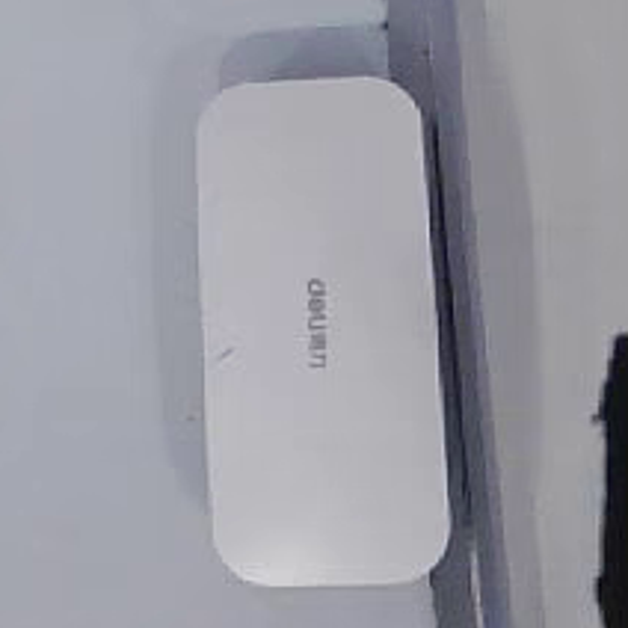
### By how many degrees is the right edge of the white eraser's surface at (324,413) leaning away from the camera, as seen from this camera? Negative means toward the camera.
-3

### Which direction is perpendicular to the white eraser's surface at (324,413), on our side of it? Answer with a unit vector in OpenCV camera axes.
[-0.05, -0.04, -1.00]

